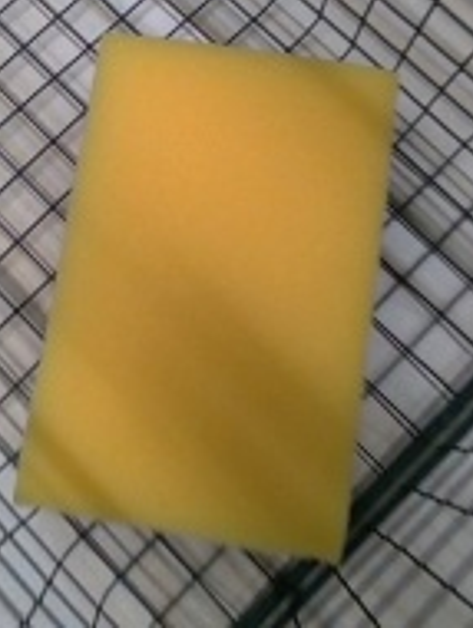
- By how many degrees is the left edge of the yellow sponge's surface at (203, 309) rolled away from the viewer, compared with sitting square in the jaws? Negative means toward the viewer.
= 3
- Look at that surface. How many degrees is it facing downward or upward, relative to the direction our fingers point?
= 32 degrees up
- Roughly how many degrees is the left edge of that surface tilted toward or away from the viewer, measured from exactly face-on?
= 1 degree toward
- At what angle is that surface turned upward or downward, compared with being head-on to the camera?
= 8 degrees up
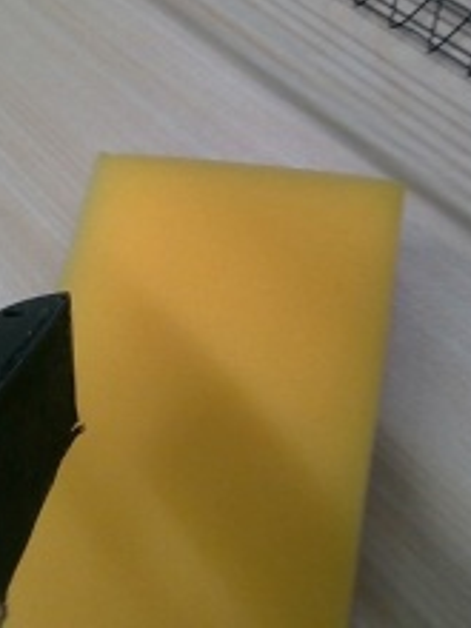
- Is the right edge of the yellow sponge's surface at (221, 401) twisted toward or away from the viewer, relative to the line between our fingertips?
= Toward
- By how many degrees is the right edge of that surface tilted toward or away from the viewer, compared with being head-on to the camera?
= 8 degrees toward
